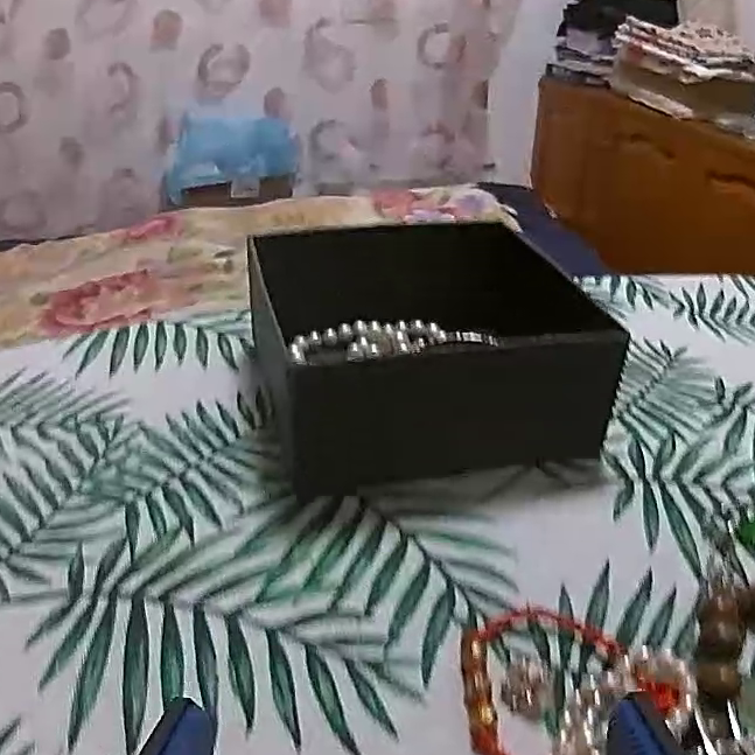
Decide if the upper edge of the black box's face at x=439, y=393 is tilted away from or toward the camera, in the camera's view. Toward the camera.
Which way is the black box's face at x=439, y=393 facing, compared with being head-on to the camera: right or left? Right.
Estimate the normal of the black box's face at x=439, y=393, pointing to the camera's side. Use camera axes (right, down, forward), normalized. x=0.25, y=0.52, z=-0.82
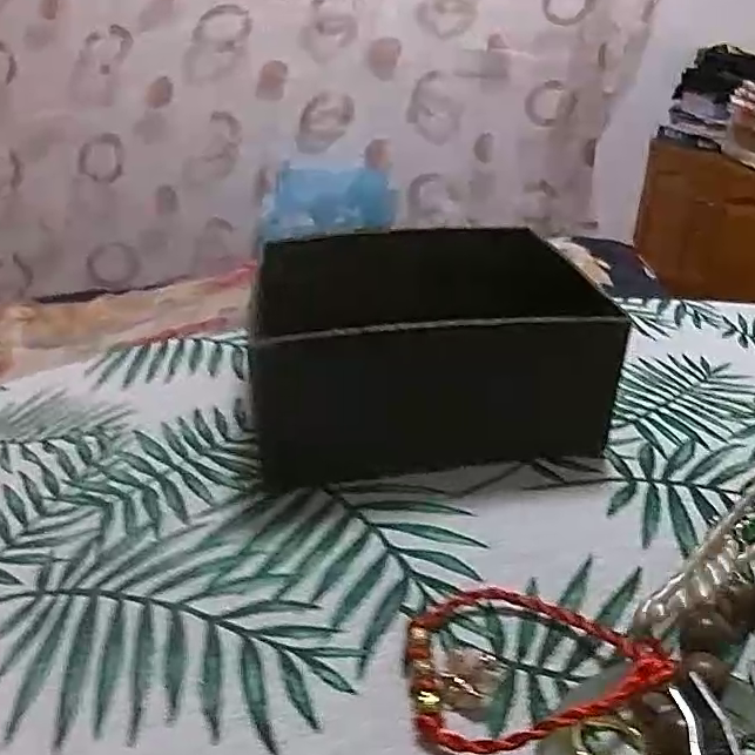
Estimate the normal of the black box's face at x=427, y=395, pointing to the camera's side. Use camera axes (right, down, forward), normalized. x=0.13, y=0.45, z=-0.88
